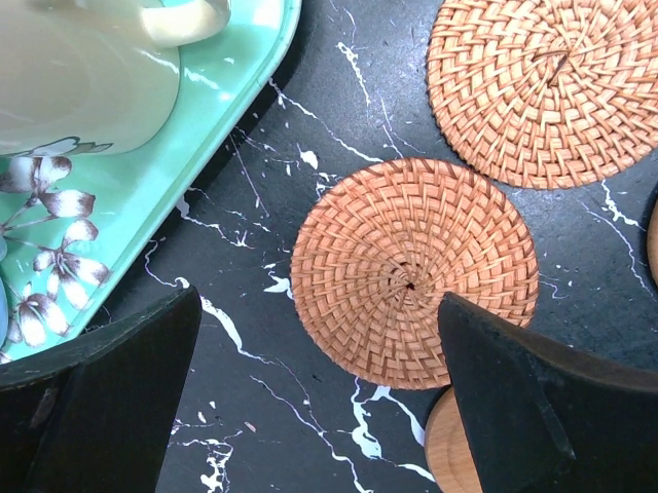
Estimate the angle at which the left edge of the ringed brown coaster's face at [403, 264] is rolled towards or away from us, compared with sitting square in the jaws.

away from us by 11 deg

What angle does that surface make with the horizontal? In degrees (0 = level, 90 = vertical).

2 deg

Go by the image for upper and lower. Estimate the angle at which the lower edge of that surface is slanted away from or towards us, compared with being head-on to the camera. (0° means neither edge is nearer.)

away from us by 14 deg

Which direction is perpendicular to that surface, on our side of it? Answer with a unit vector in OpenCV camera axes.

x=-0.17, y=0.20, z=-0.96

